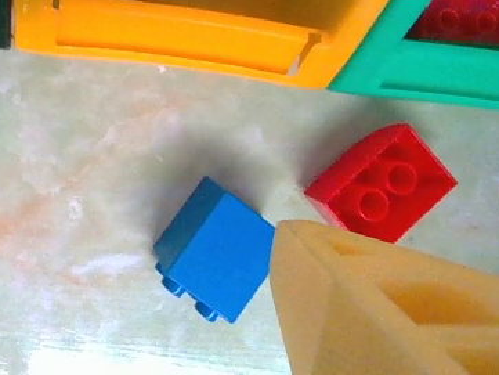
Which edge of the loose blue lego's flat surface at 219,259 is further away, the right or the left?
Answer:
Right
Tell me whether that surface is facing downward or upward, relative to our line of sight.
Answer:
Down
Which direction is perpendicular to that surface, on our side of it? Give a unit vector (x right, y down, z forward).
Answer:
x=0.30, y=0.18, z=-0.93
